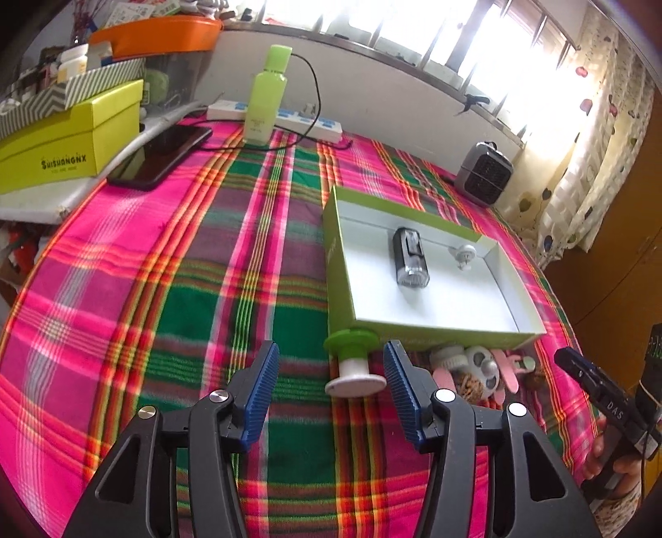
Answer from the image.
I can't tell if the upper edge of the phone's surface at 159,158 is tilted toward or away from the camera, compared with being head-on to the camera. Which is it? away from the camera
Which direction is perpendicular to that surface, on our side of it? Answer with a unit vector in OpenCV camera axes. [0.28, -0.61, -0.74]
